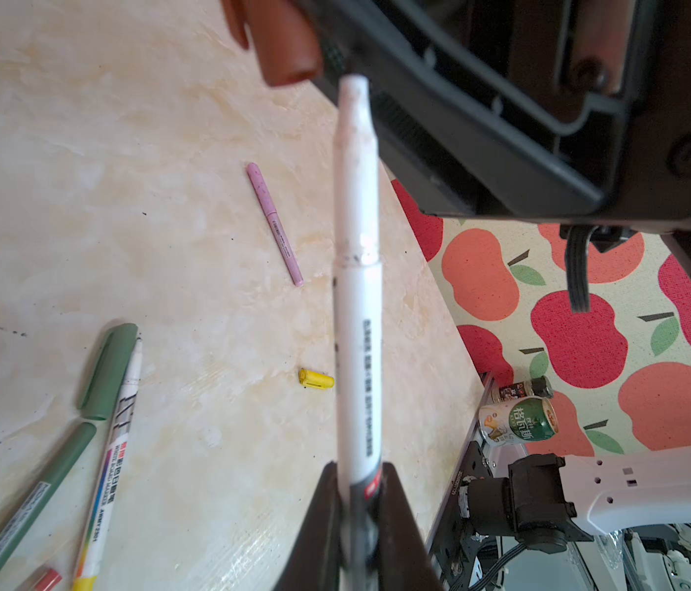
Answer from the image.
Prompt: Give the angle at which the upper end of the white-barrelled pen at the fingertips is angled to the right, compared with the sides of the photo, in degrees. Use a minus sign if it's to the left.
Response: -1

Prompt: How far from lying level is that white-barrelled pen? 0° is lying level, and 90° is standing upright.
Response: 28 degrees

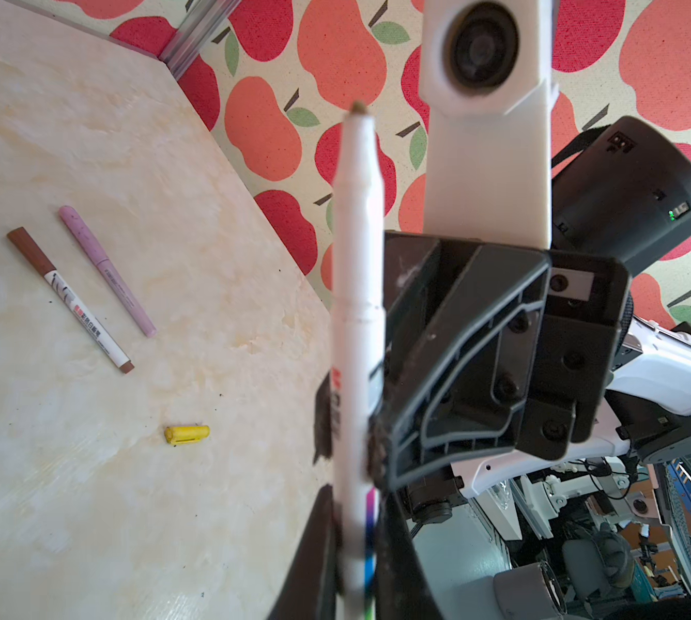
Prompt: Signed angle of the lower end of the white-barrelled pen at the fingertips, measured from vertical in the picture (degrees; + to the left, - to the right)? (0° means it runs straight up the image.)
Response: 0

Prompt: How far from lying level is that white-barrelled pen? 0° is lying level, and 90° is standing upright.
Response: 36 degrees

